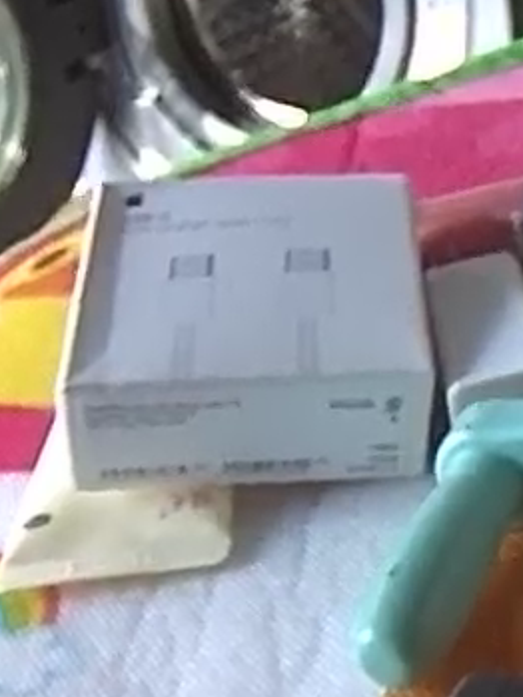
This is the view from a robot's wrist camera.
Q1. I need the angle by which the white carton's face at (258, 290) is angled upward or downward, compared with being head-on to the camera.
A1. 54 degrees up

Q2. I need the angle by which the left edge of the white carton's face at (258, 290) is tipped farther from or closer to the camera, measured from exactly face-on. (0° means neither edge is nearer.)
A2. 5 degrees farther

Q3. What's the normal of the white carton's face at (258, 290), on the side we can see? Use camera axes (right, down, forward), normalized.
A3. x=-0.06, y=-0.78, z=-0.62

